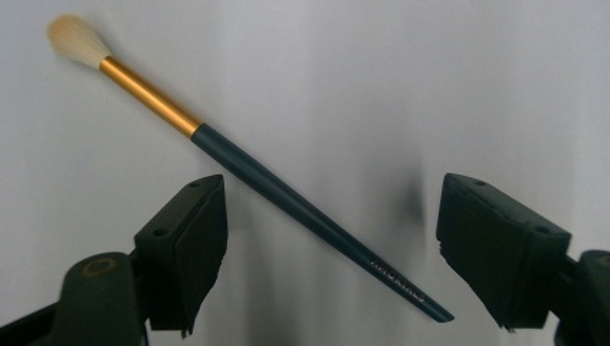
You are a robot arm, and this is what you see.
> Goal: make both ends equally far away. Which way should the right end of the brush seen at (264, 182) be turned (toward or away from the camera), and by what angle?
turn it 3° toward the camera
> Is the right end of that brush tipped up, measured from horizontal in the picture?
nope
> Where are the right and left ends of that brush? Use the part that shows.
(450, 322) and (52, 22)
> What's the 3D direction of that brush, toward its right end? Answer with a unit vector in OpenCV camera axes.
[0.79, 0.61, 0.12]
